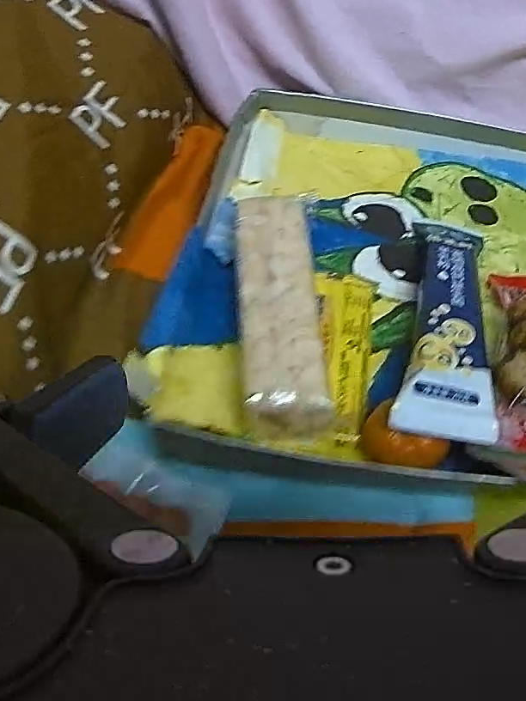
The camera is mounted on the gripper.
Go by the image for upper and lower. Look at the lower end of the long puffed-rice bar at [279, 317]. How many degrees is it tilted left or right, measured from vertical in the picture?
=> Right by 7°.
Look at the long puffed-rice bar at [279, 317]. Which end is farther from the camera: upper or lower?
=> The upper end.
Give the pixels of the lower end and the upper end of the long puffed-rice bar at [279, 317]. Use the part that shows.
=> [295, 439] and [265, 195]
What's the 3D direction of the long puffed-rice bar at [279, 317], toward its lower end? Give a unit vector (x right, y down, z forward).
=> (0.08, 0.80, -0.59)
